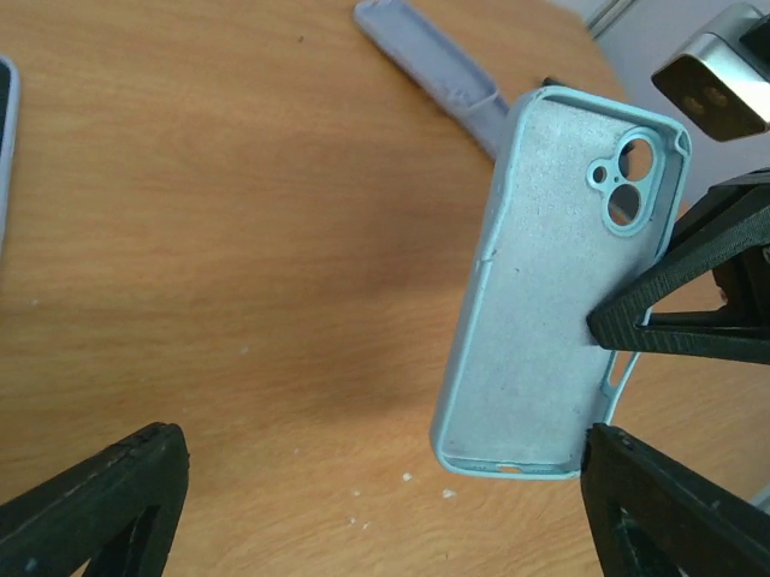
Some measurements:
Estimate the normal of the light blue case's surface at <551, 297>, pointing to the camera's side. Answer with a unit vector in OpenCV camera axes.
x=0.21, y=0.24, z=-0.95
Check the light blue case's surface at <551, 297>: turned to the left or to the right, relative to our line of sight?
Right
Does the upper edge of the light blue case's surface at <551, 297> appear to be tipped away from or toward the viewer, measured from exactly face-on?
Toward
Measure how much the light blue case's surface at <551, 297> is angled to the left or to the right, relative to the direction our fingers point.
13 degrees right
